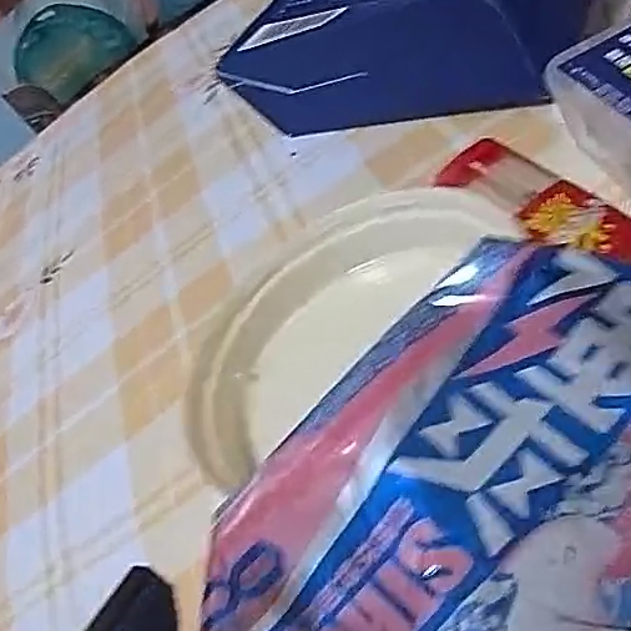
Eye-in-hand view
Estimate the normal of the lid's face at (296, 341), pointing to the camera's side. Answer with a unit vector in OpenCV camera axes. (-0.48, -0.58, -0.66)
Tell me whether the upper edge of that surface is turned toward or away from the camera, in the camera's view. away from the camera
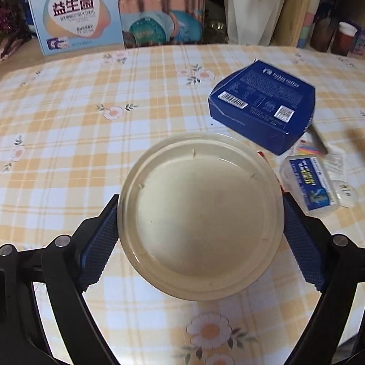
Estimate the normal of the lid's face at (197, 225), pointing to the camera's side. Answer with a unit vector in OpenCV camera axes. (-0.05, -0.26, -0.96)
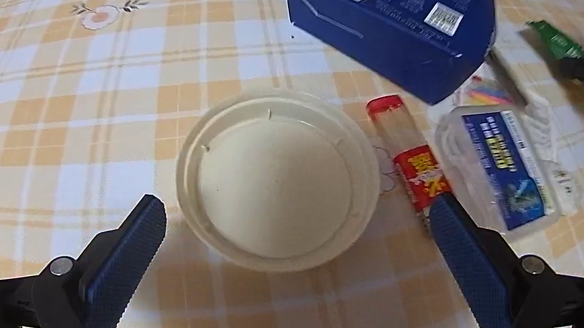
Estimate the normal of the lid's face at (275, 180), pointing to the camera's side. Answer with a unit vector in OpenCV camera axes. (0.10, -0.45, -0.89)
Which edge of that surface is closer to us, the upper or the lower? the lower edge
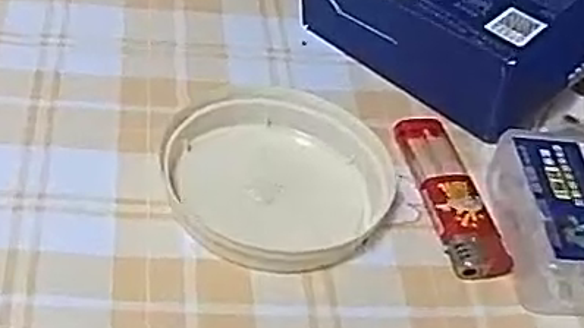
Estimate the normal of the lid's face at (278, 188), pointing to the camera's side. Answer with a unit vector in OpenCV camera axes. (0.19, -0.72, -0.67)
